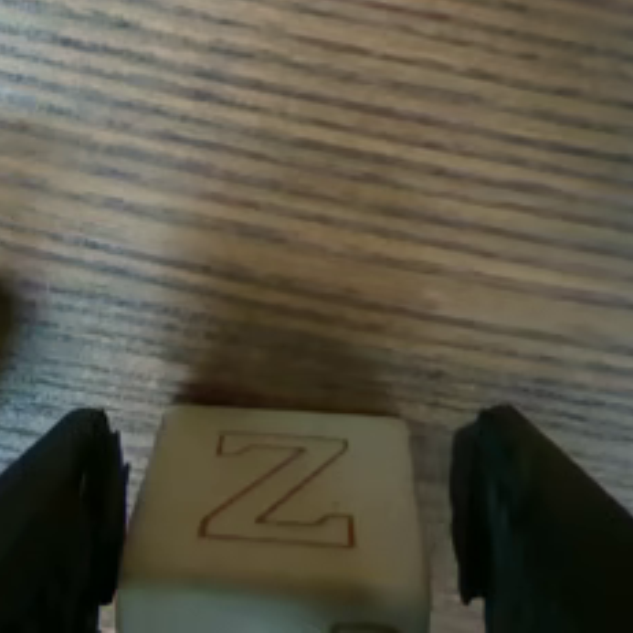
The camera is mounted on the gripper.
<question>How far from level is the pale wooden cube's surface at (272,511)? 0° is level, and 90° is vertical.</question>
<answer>88°</answer>
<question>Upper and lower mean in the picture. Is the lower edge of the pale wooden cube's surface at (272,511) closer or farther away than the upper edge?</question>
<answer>closer</answer>
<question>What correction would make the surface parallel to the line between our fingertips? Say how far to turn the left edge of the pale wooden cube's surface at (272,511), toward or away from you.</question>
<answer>turn it away from me by 3°</answer>
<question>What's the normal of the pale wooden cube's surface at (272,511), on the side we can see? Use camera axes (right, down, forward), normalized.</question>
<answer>(0.06, -0.89, -0.46)</answer>
